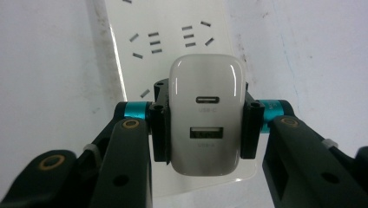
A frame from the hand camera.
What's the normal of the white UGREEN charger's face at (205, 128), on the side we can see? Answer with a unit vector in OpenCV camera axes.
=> x=-0.04, y=0.17, z=-0.98
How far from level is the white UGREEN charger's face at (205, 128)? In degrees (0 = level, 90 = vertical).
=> 12 degrees.
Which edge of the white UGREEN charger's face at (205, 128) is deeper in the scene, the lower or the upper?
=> The lower edge.
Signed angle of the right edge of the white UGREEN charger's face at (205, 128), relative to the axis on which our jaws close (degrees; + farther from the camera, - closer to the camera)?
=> -3
